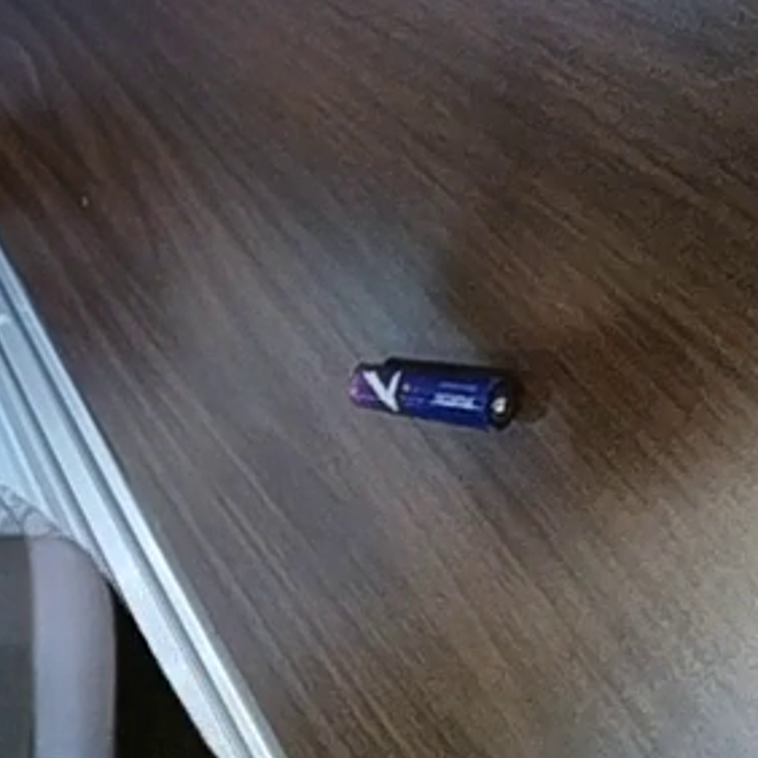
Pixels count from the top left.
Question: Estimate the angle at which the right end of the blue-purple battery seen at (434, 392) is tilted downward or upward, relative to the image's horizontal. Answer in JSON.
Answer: {"direction": "down", "degrees": 9}

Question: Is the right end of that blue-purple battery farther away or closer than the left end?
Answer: Closer.

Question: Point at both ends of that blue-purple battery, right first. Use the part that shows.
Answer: (519, 404) and (350, 378)

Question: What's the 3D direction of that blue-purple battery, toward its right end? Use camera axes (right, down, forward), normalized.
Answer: x=0.71, y=0.12, z=-0.69

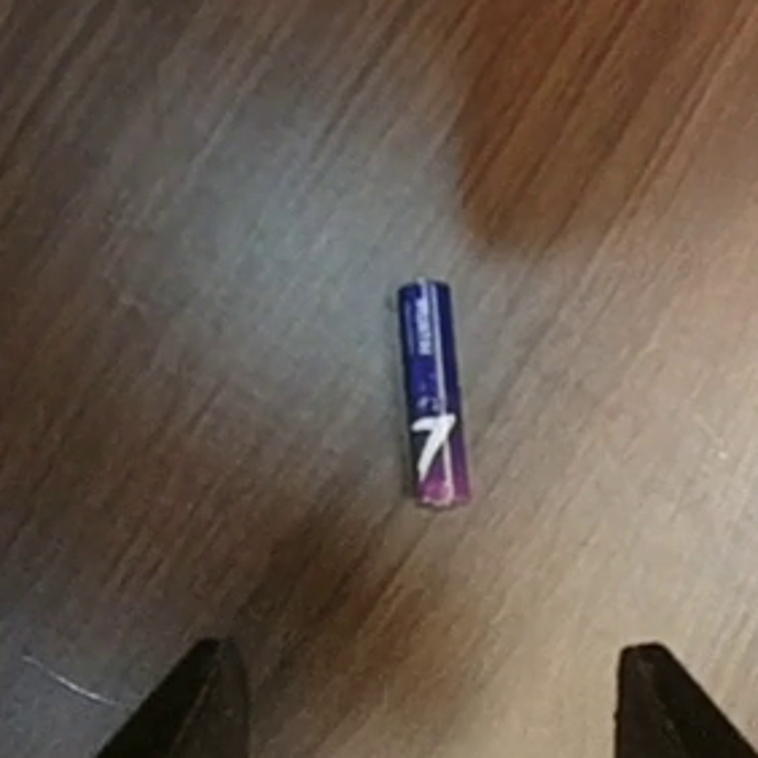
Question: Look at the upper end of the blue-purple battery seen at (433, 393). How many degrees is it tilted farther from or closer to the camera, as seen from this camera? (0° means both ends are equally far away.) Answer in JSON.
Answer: {"direction": "farther", "degrees": 5}

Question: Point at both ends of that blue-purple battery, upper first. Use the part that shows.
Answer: (422, 280) and (444, 507)

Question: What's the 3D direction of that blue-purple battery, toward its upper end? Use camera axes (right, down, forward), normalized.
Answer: x=-0.08, y=-0.99, z=0.10

